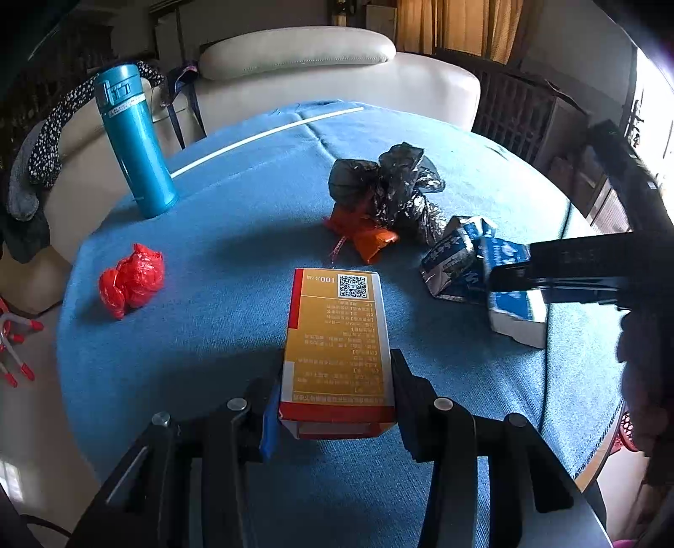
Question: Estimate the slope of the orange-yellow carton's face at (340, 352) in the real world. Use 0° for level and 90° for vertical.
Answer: 8°

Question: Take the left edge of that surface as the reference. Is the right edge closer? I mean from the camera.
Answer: Nope

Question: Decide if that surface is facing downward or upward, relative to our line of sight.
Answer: Up

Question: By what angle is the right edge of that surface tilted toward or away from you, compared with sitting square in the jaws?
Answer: 6° away

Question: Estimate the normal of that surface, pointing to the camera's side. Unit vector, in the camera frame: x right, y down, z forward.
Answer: (0.12, -0.70, -0.71)

